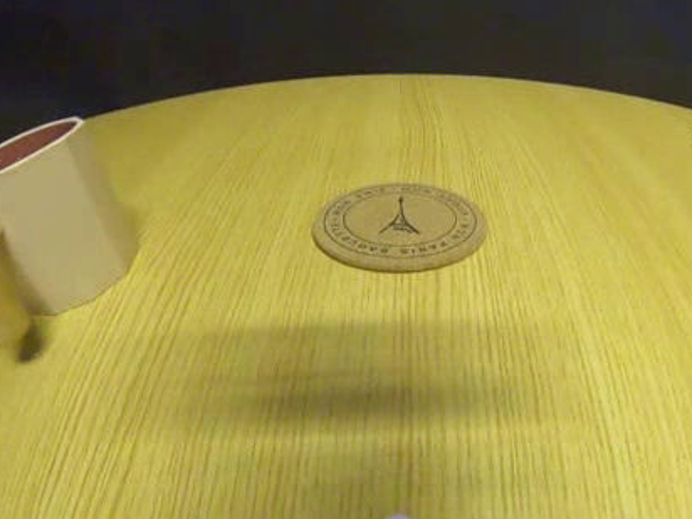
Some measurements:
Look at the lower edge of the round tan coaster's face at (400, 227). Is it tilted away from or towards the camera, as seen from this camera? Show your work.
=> Normal (right, down, forward): [-0.11, -0.79, -0.61]
Result: towards
